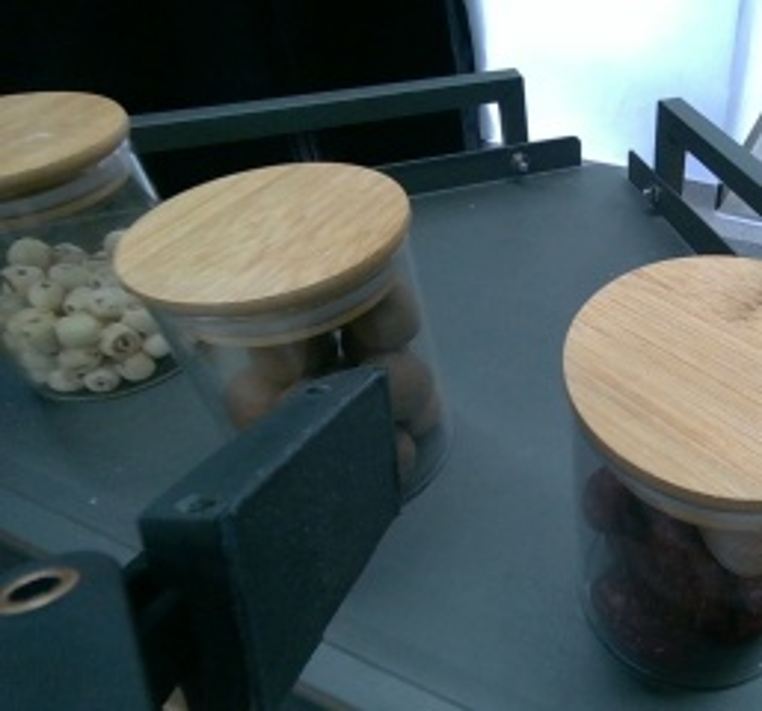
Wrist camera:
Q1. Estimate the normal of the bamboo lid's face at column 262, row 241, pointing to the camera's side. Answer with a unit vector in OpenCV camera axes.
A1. [-0.22, -0.76, -0.62]

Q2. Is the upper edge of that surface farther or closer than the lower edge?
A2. Farther

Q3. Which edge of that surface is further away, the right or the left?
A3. Left

